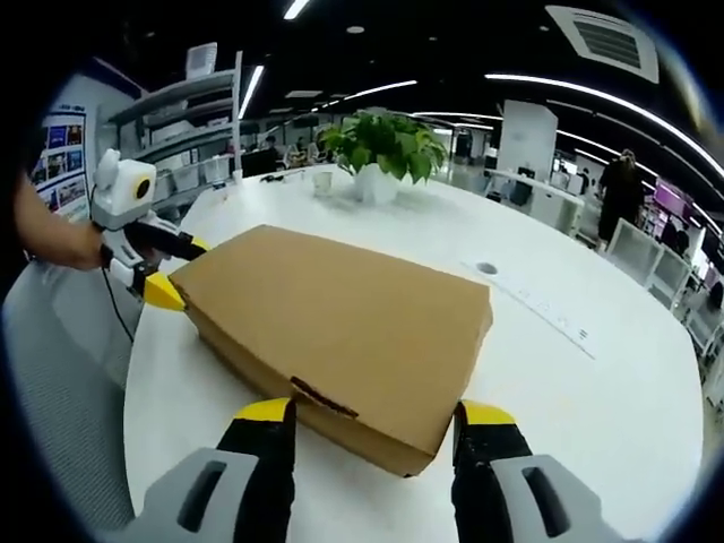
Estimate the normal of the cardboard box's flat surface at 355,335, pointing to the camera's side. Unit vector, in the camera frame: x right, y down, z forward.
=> (-0.01, -0.85, -0.52)
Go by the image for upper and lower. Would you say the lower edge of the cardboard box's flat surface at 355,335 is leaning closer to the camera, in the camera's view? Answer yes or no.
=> Yes
